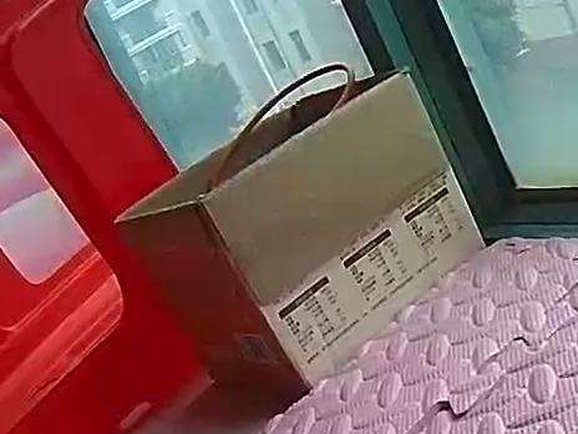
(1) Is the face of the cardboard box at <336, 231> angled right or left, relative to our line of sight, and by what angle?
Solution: right by 32 deg
